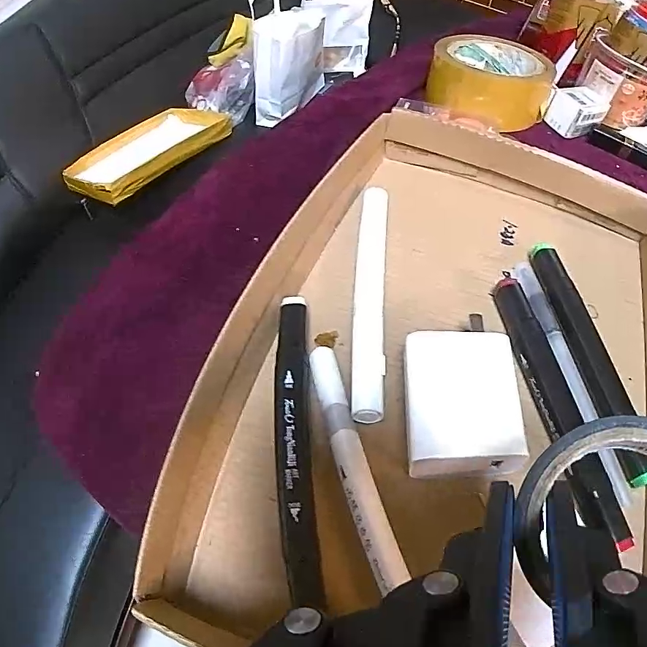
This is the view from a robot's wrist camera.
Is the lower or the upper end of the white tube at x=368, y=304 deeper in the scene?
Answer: upper
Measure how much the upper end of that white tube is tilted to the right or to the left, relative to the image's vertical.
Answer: 2° right
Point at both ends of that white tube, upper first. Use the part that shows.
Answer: x=377, y=187 and x=368, y=423
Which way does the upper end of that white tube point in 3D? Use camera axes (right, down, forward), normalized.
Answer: (0.07, -0.83, 0.56)
